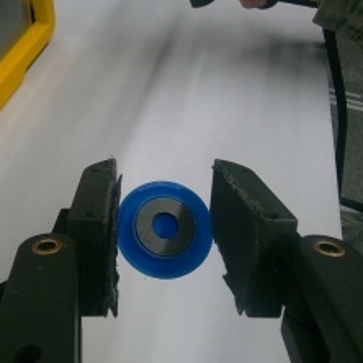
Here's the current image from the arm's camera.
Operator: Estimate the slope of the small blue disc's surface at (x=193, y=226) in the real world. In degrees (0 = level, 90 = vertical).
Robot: 18 deg
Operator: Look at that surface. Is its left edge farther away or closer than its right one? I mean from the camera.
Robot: closer
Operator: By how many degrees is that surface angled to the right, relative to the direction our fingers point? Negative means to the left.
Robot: 3
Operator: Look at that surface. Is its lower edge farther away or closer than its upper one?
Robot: closer
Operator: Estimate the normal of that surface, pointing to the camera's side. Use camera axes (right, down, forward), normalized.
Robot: (0.17, -0.27, -0.95)
